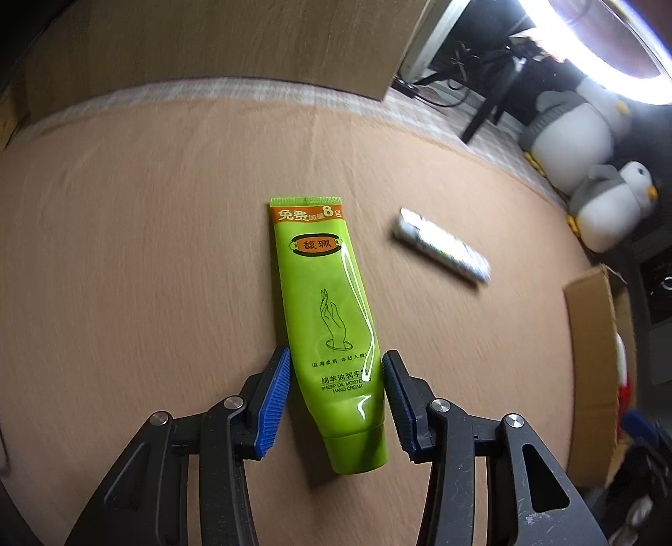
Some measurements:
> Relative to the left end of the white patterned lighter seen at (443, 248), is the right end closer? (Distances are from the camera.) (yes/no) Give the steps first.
Ends: right (489, 280); left (395, 218)
Axis, left to right (right, down, forward): x=0.88, y=0.46, z=0.08
Result: no
